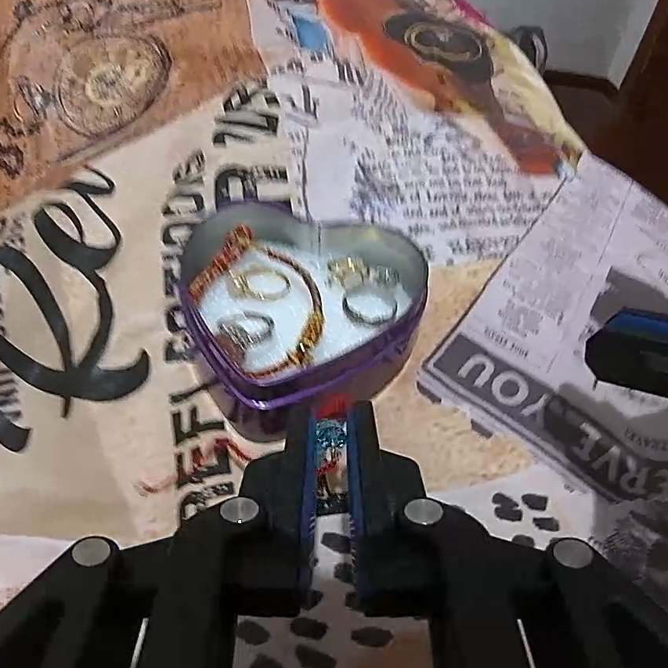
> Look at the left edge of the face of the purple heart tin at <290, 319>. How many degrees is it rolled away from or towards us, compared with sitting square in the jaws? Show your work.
Normal (right, down, forward): x=0.08, y=-0.71, z=-0.70
Line between the fingertips: x=1.00, y=0.01, z=0.01
Result: Towards us by 4 deg
